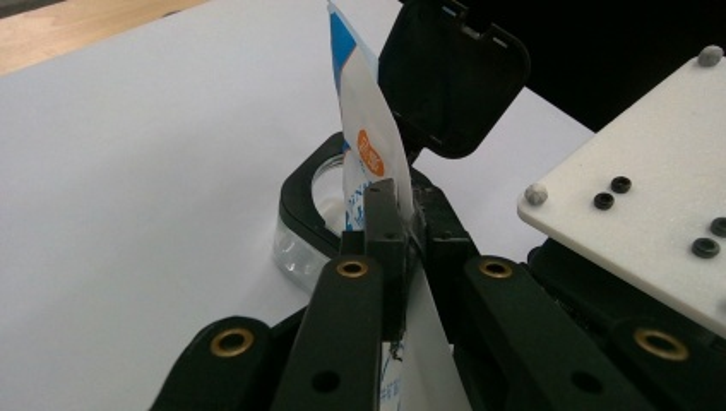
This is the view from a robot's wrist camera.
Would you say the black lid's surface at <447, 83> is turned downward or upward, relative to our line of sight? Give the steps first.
Normal (right, down, forward): [-0.48, 0.50, -0.72]
Result: down

